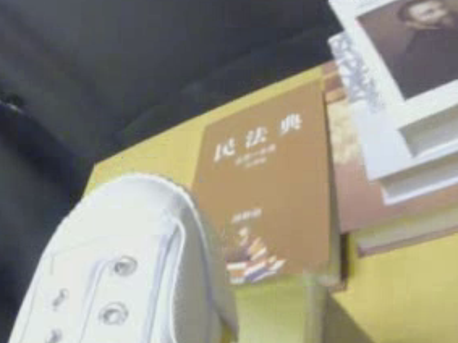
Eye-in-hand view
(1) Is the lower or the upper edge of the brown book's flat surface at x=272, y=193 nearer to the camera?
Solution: The lower edge
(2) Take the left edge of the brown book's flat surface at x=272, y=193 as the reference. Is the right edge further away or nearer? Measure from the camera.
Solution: Nearer
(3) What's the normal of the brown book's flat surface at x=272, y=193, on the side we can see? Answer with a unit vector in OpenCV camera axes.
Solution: (-0.59, -0.59, -0.55)
